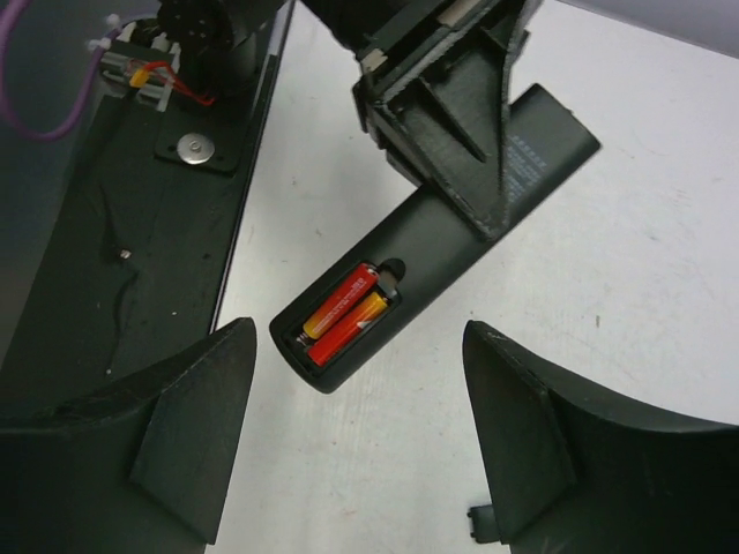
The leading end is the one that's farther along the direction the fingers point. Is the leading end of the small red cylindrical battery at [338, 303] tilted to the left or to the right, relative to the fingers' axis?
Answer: To the right
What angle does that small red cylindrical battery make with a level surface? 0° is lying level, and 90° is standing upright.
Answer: 23 degrees
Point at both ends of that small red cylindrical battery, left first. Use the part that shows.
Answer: [302, 339] and [374, 268]
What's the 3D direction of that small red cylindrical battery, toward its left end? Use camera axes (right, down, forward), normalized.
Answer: x=-0.71, y=0.70, z=0.05
